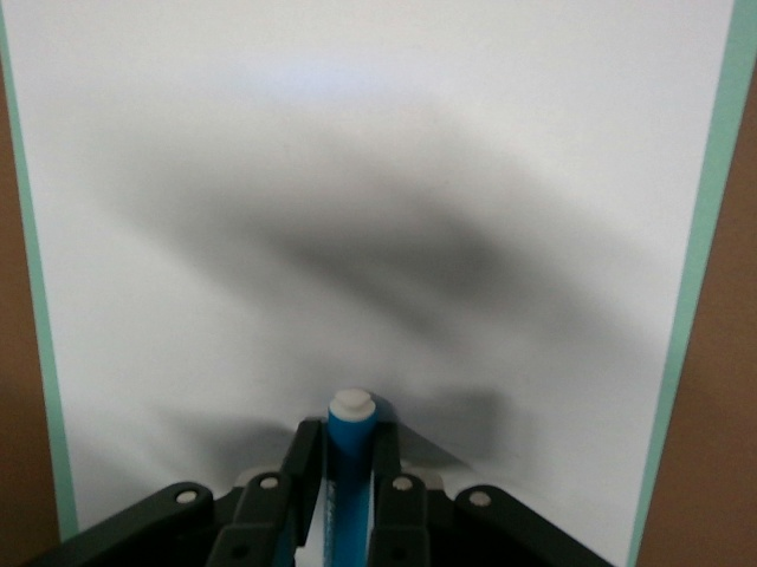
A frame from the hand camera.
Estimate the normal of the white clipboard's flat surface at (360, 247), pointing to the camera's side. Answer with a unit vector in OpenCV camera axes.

(-0.08, 0.22, -0.97)

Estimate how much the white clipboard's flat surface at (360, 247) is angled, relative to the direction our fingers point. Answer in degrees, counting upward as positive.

-6

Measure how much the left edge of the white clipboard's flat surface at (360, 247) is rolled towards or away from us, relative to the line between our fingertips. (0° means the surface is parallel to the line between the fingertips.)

away by 5°

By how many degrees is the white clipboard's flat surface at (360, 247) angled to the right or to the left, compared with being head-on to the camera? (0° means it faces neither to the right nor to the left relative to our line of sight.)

left by 7°

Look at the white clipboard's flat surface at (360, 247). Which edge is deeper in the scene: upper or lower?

lower

